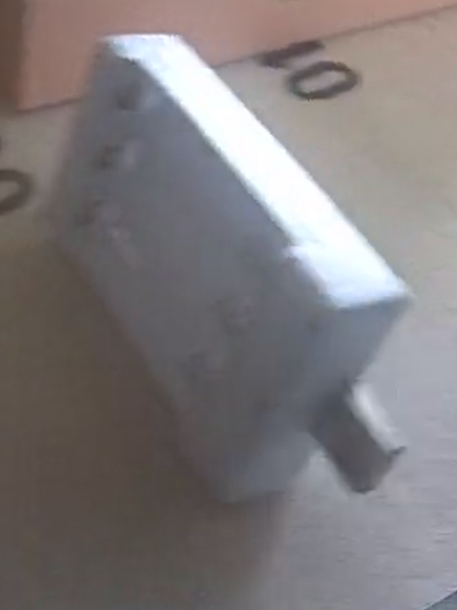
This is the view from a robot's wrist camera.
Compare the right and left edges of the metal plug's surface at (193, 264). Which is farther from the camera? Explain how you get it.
Normal (right, down, forward): [-0.80, 0.14, -0.58]
Result: left
